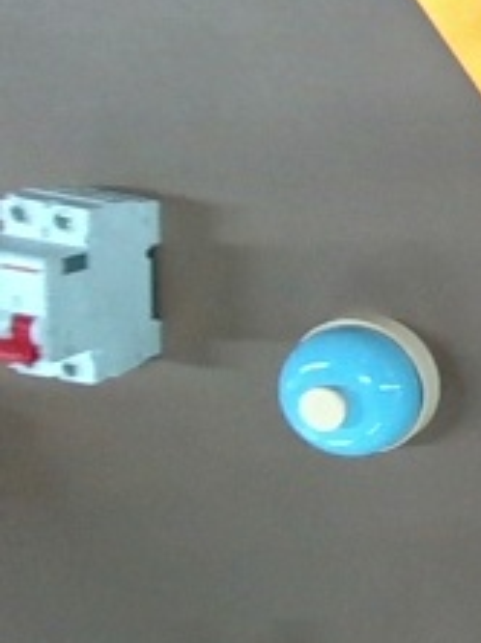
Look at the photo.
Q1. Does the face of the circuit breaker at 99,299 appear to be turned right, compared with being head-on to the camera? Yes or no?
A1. Yes

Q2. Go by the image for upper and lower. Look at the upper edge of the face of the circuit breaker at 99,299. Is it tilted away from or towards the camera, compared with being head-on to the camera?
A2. Towards the camera

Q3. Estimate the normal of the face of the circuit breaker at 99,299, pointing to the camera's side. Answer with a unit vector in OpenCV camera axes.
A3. (0.85, 0.16, -0.50)

